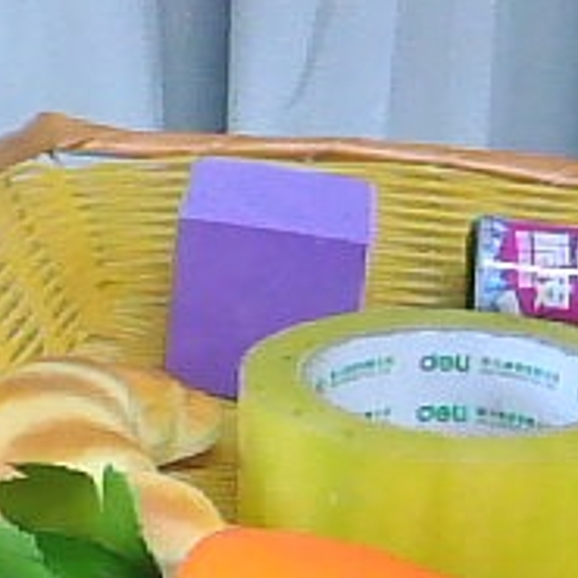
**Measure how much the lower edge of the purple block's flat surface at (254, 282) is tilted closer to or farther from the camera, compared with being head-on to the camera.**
farther by 20 degrees

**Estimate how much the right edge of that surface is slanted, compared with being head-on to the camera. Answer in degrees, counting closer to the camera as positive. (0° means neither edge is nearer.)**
3

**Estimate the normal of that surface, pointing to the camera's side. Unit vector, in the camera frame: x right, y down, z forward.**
[-0.02, 0.35, -0.94]

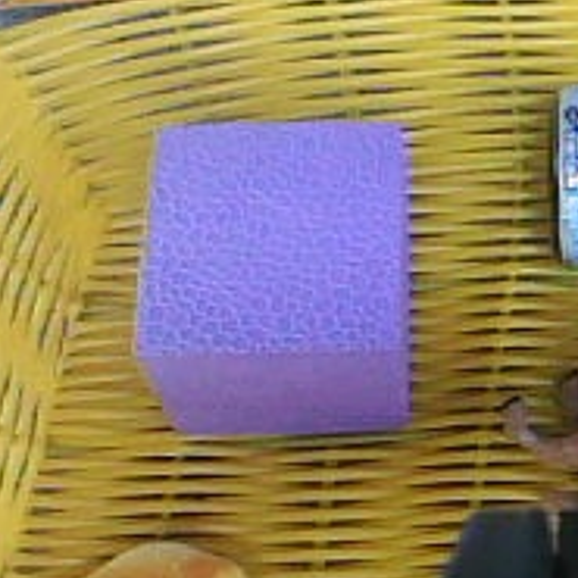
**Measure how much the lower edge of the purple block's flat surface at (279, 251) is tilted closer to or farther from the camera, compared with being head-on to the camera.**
closer by 26 degrees

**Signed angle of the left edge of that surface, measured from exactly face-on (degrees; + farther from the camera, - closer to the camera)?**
8

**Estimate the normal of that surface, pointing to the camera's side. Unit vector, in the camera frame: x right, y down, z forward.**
[-0.11, -0.41, -0.90]

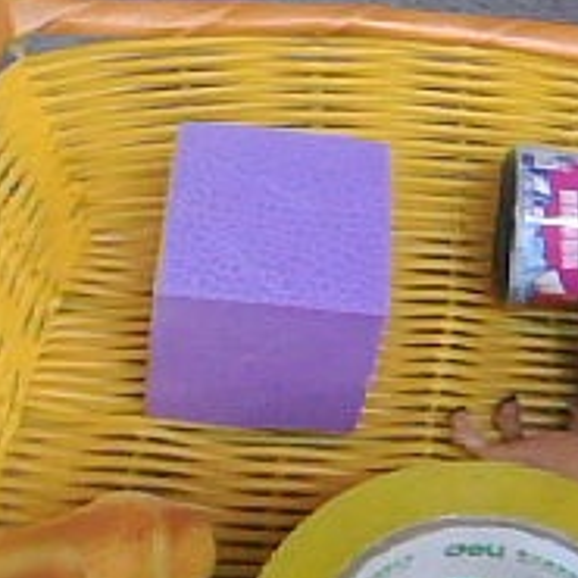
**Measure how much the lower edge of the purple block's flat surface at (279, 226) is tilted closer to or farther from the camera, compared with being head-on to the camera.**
closer by 39 degrees

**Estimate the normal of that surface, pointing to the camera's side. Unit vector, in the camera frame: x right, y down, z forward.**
[0.13, -0.60, -0.79]

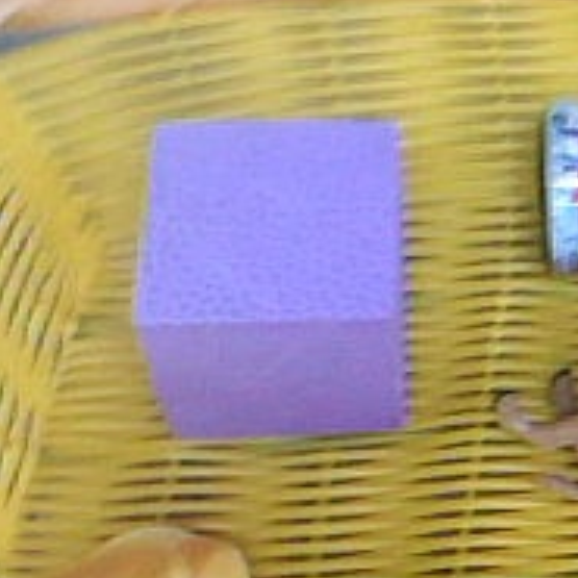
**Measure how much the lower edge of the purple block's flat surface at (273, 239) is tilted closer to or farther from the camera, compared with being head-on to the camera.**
closer by 36 degrees

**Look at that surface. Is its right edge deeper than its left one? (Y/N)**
N

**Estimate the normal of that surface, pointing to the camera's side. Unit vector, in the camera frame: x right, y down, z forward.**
[-0.12, -0.56, -0.82]

